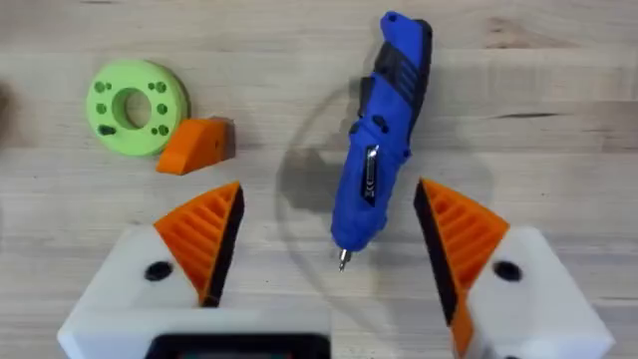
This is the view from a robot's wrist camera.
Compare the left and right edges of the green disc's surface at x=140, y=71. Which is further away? left
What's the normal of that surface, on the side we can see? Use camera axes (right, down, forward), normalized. (-0.09, 0.17, -0.98)
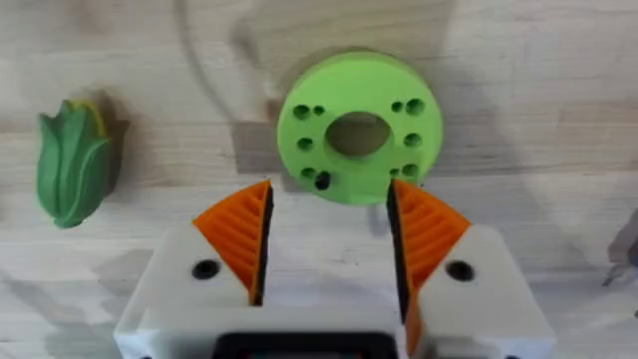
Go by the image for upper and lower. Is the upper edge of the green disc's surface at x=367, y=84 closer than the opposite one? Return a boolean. true
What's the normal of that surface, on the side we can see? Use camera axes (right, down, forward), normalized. (-0.07, 0.56, -0.83)
